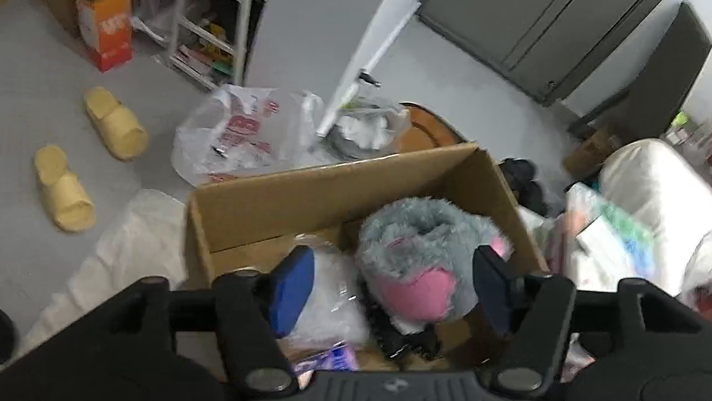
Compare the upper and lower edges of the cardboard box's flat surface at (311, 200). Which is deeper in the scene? lower
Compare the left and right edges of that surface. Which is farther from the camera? right
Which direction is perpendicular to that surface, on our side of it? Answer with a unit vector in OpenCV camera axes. x=0.37, y=0.86, z=-0.35
